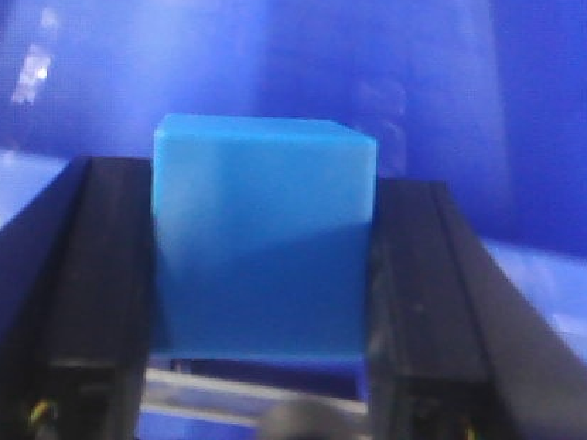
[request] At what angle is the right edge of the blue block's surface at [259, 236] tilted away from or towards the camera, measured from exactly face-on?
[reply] 2° away
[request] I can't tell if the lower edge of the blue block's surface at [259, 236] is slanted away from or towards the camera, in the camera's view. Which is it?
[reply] away
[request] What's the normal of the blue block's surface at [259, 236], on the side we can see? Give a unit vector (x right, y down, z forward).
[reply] (0.08, 0.44, -0.90)
